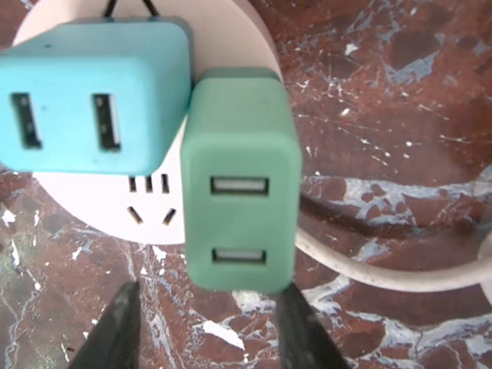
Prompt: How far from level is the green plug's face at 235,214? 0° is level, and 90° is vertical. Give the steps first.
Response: Normal (right, down, forward): (0.01, 0.56, -0.83)
Up: (-0.01, 0.57, -0.82)
Result: 1 degree.

